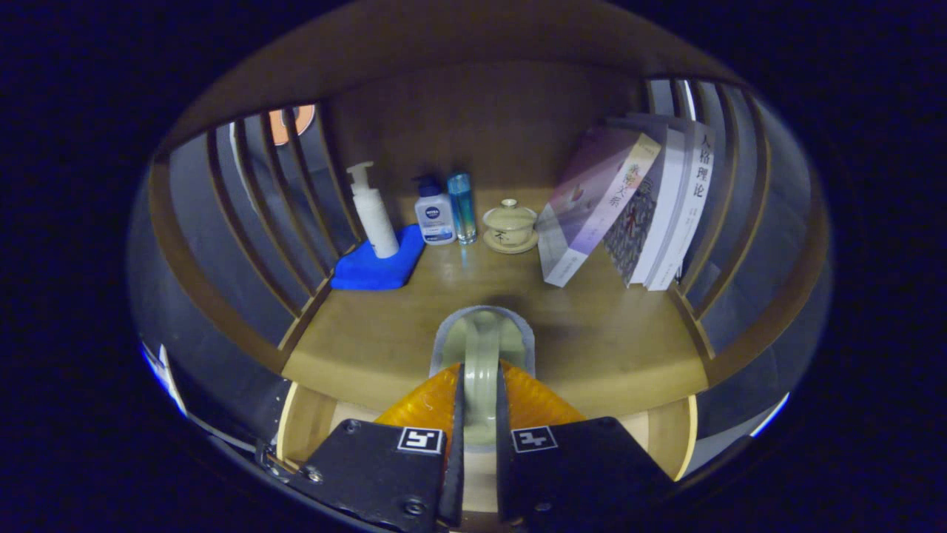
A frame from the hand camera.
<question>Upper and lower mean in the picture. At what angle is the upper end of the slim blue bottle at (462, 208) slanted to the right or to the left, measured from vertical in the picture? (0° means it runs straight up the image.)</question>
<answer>11° to the left</answer>
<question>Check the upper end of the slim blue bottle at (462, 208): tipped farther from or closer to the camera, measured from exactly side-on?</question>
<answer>closer to the camera</answer>
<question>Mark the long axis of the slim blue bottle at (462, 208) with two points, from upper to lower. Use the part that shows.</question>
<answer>(456, 172) and (469, 244)</answer>
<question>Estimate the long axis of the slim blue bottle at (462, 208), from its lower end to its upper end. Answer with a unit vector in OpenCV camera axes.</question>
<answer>(-0.12, -0.71, -0.69)</answer>
